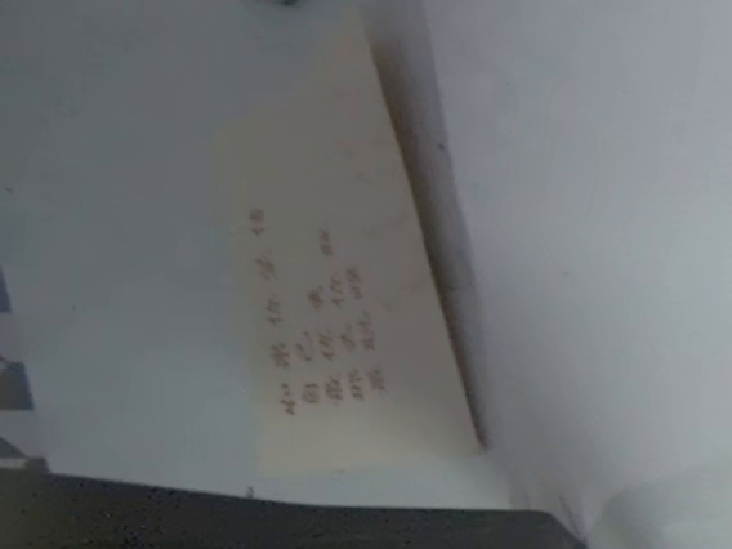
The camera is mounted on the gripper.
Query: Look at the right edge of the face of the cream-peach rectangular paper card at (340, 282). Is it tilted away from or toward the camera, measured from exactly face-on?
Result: toward
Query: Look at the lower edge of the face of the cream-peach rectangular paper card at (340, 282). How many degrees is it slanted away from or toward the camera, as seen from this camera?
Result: 4° away
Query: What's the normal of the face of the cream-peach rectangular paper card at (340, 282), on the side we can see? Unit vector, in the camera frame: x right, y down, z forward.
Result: x=-0.96, y=0.01, z=-0.29
